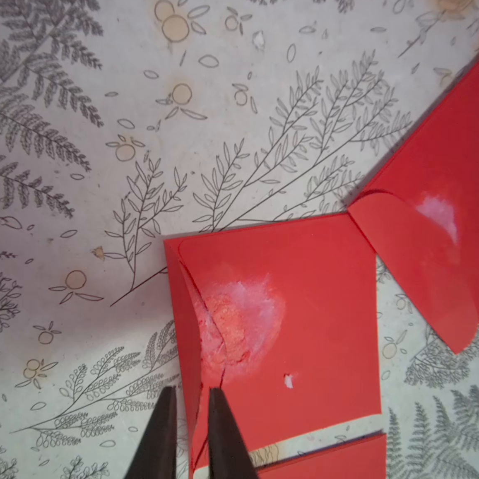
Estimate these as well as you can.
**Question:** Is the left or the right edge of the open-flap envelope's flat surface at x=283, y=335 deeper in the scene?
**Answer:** The right edge

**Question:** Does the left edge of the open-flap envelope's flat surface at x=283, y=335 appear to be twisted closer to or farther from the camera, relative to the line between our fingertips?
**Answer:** Closer to the camera

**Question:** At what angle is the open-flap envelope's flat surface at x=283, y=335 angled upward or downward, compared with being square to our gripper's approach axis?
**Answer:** Upward by 19 degrees

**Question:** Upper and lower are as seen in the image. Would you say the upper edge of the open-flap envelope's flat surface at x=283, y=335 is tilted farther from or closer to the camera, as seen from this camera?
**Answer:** Closer to the camera

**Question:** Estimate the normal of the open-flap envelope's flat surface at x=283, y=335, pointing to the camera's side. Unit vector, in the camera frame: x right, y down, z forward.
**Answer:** (0.32, 0.14, -0.94)

